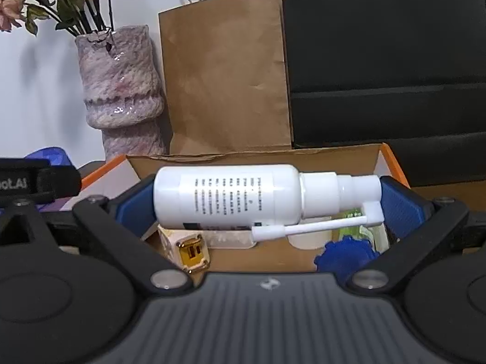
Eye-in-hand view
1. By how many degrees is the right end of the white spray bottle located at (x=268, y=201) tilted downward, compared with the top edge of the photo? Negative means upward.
2
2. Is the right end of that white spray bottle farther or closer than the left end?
Farther
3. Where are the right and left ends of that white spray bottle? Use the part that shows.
(x=384, y=201) and (x=152, y=194)
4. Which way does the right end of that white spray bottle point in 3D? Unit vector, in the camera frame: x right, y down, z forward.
x=0.99, y=0.05, z=0.11
